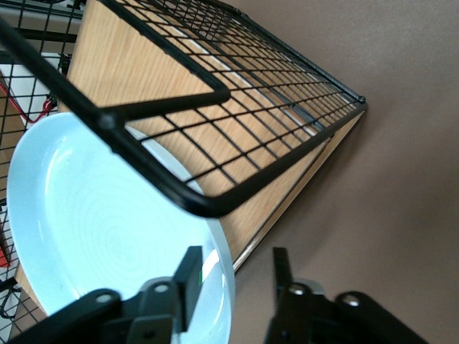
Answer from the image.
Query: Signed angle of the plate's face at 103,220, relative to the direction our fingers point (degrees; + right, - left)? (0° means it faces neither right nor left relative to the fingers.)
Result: -24
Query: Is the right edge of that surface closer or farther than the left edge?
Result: closer
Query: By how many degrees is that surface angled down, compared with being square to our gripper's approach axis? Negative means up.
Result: 8
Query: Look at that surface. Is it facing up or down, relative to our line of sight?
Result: down
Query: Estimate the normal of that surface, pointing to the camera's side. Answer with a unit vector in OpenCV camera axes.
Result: (-0.47, 0.29, -0.83)
